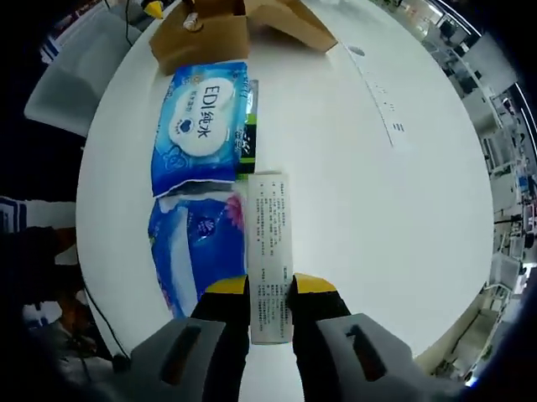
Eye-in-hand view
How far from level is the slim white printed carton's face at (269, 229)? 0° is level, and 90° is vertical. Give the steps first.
Normal (right, down, forward): (-0.07, -0.29, -0.95)
Up: (0.03, -0.14, -0.99)
Result: 10°.
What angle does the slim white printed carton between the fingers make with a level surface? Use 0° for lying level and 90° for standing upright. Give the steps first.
Ends: lower (269, 344); upper (267, 172)
Axis, upper to lower (right, down, forward): (0.01, 0.95, -0.32)
Up: (0.03, -0.14, -0.99)
Result: 11°.
